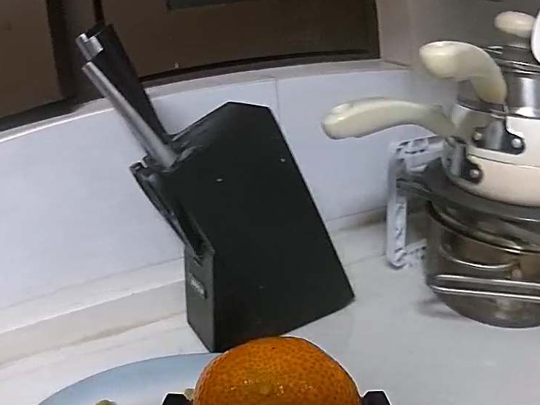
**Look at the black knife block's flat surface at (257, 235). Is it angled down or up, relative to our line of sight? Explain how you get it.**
Normal (right, down, forward): [0.45, 0.29, -0.84]
Result: Down

